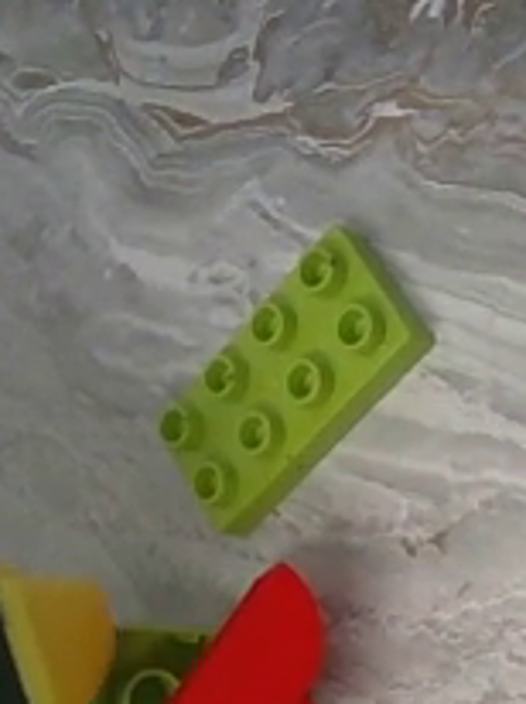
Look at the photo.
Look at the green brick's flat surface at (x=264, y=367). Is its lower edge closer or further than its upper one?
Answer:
Closer.
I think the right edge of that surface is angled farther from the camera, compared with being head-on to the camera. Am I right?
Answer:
No.
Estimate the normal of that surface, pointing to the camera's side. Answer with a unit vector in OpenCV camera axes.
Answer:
(-0.64, -0.17, -0.75)
